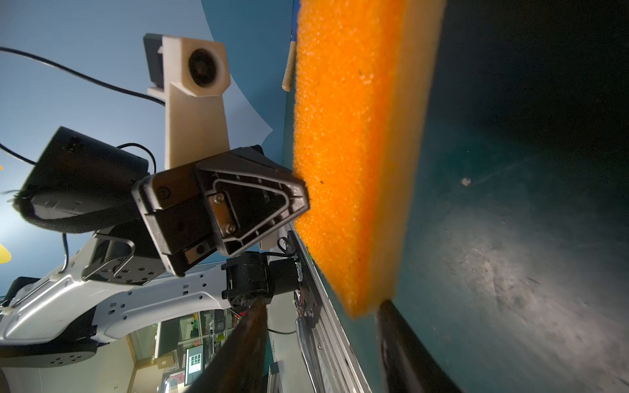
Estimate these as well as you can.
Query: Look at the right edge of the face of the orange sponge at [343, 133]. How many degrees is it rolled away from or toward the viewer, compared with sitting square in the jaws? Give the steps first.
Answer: Normal (right, down, forward): (-0.87, 0.16, -0.47)
Line between the fingertips: (1.00, 0.00, 0.00)
Result: Toward by 60°
